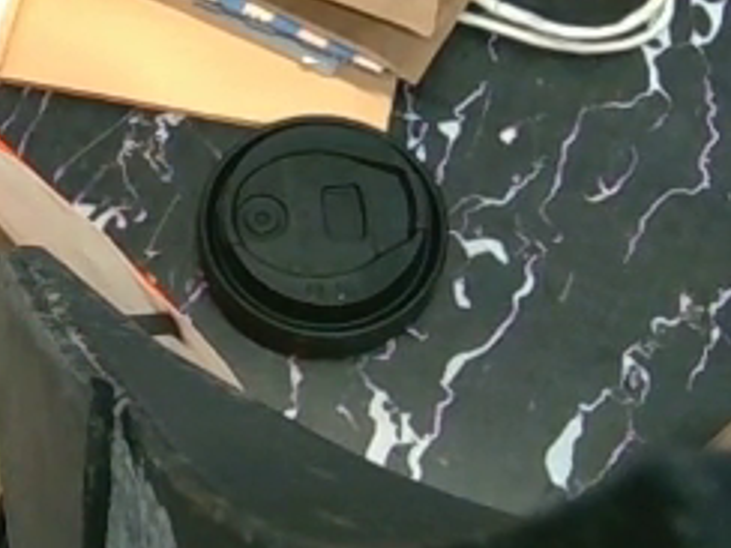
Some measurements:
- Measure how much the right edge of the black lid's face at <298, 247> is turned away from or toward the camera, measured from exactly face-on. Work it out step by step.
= Normal (right, down, forward): (0.07, -0.32, -0.94)
Result: away from the camera by 2°
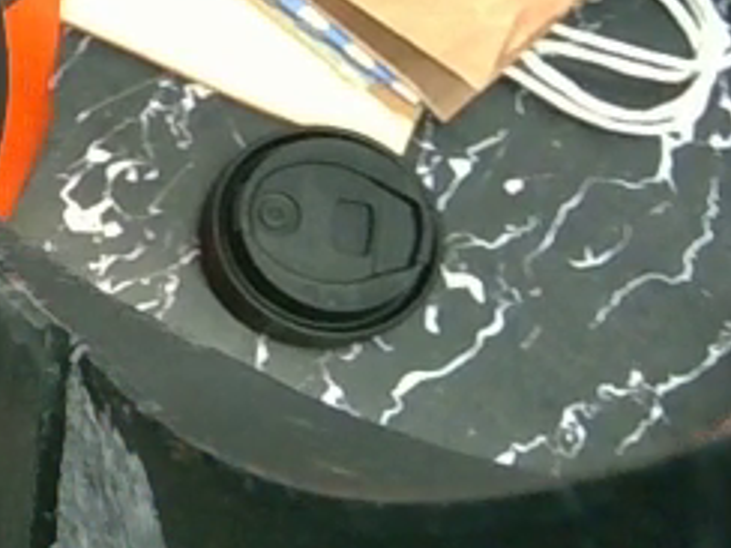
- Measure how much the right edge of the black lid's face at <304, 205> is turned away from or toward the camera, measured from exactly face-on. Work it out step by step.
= Normal (right, down, forward): (0.25, -0.19, -0.95)
Result: away from the camera by 12°
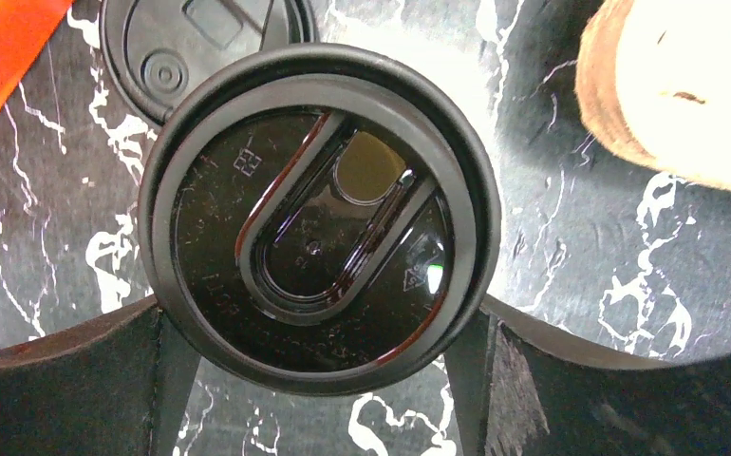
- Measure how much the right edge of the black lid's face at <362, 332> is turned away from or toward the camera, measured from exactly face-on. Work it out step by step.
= Normal (right, down, forward): (0.02, 0.19, -0.98)
Result: away from the camera by 1°
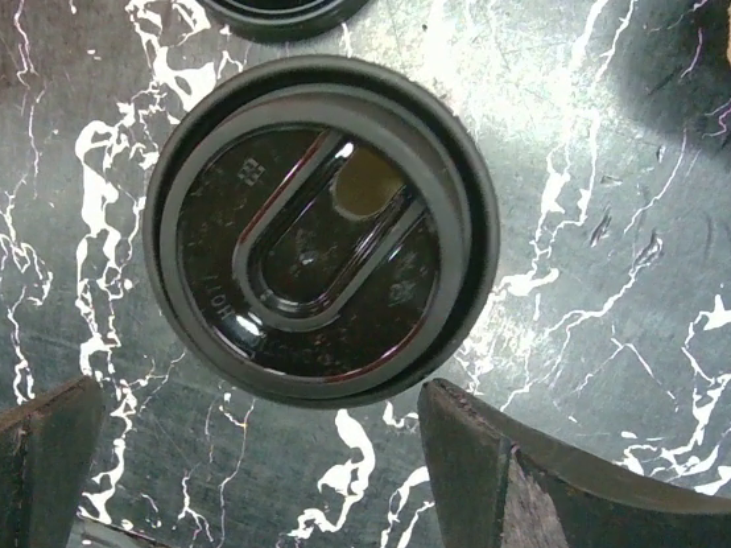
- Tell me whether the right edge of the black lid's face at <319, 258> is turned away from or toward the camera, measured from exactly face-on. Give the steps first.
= Normal (right, down, forward): (-0.08, 0.23, -0.97)
Result: toward the camera
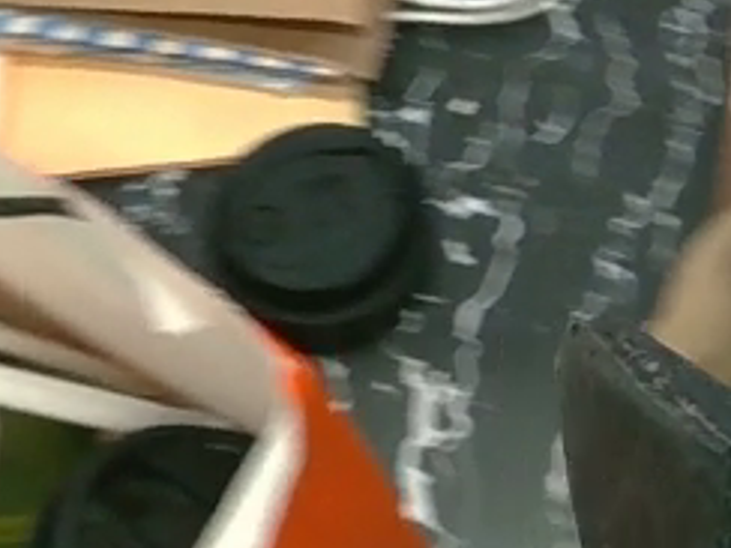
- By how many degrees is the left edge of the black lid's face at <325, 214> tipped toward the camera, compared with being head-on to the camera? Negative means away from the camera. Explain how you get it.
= Normal (right, down, forward): (-0.12, -0.42, -0.90)
Result: -10
